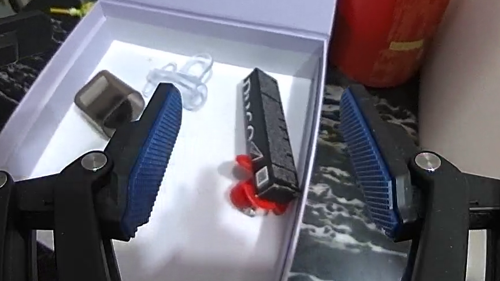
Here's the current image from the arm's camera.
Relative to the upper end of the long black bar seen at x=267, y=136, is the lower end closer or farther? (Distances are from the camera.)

Closer.

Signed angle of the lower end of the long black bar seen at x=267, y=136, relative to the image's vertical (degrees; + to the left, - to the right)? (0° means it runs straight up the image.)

-10

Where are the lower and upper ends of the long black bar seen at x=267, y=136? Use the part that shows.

x=279, y=204 and x=256, y=68

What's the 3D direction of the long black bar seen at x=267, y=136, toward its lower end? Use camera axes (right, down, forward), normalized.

x=0.09, y=0.77, z=-0.63

